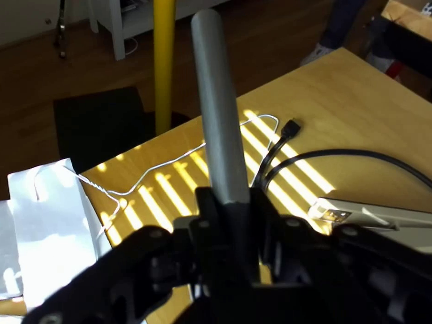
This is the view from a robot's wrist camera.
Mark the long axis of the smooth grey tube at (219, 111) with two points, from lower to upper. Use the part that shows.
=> (235, 204) and (202, 10)
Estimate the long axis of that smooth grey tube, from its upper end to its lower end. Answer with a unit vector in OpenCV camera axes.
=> [0.15, 0.96, -0.25]
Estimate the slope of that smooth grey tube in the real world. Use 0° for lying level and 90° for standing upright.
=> 22 deg
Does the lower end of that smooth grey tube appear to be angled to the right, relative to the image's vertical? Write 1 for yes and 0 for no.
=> 1
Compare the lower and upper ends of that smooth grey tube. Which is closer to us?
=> the lower end
